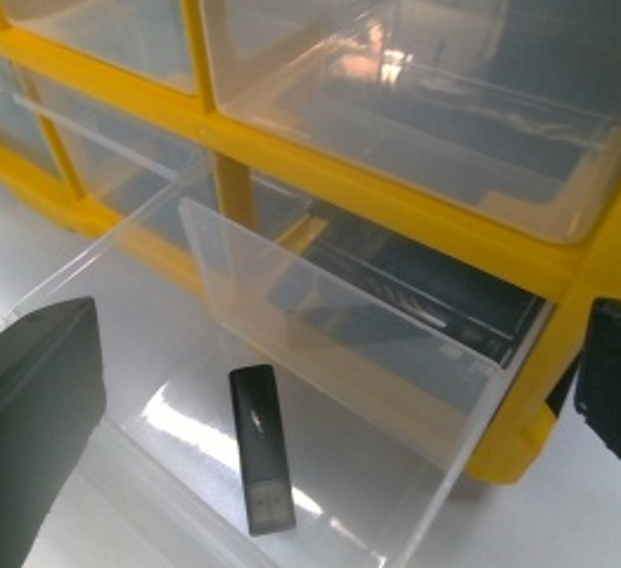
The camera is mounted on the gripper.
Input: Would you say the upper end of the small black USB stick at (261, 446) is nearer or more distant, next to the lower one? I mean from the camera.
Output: More distant.
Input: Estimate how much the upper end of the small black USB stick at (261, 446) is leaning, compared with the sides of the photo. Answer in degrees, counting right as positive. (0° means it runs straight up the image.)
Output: -8
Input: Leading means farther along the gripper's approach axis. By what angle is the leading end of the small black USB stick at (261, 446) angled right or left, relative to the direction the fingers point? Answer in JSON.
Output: {"direction": "left", "degrees": 12}
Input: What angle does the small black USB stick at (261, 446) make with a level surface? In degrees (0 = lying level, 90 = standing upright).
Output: 3 degrees.
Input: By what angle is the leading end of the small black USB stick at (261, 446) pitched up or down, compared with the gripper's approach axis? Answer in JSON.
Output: {"direction": "up", "degrees": 35}
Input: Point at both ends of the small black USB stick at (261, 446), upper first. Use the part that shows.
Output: (250, 366) and (274, 532)
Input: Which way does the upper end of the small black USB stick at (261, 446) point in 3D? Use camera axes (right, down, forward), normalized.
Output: [-0.19, -0.79, 0.58]
